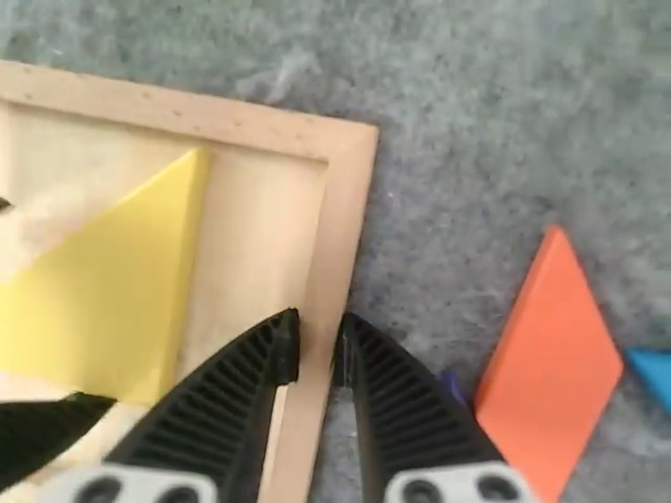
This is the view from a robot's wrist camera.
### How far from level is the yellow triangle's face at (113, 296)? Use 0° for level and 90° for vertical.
0°

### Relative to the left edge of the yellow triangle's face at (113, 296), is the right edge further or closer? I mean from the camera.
closer

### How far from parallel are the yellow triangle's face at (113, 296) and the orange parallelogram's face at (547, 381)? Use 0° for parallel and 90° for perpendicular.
1°

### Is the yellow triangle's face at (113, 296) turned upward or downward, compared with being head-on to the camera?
down

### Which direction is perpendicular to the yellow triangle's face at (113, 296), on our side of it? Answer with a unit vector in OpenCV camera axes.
[-0.15, 0.13, -0.98]

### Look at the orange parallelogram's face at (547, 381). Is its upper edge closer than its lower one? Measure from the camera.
yes

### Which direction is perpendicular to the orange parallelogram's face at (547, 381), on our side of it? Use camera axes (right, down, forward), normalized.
[-0.17, 0.14, -0.98]

